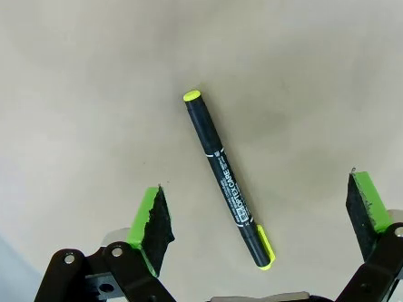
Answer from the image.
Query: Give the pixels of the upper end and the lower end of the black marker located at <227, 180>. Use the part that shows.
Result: <189, 91> and <267, 268>
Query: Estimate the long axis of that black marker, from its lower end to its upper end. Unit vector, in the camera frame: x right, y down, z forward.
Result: (-0.37, -0.83, -0.42)
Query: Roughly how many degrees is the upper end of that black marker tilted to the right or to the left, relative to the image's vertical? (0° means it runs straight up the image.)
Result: to the left by 24°
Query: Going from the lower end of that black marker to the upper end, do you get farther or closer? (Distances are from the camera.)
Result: closer
